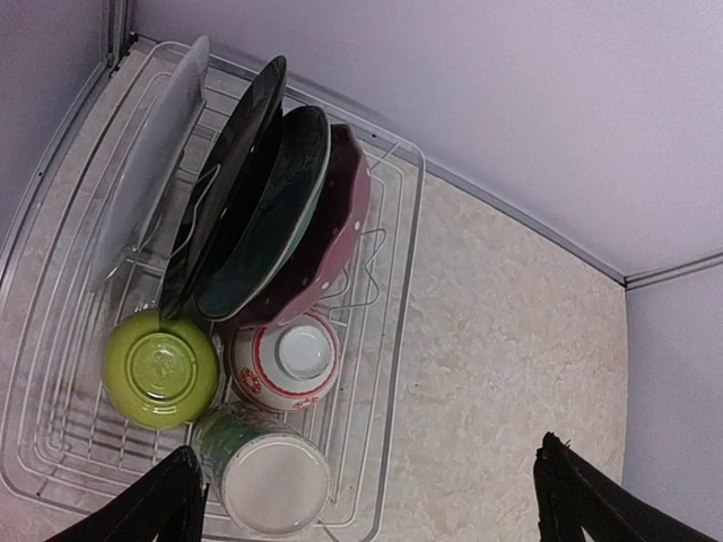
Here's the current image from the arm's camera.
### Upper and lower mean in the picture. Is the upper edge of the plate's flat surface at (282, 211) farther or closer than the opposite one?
Farther.

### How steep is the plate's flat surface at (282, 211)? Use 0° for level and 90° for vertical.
67 deg.

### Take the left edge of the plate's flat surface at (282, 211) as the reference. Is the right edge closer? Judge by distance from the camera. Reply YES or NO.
YES

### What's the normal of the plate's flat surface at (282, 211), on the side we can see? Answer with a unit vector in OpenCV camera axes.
[-0.61, -0.35, -0.71]

